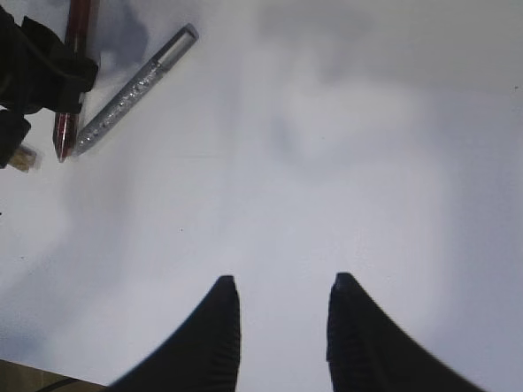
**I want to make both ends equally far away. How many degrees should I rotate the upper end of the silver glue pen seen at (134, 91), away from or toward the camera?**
turn it 21 degrees away from the camera

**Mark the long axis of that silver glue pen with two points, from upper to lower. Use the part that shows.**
(195, 30) and (71, 153)

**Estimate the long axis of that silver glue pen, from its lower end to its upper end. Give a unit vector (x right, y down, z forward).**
(0.74, -0.61, -0.30)

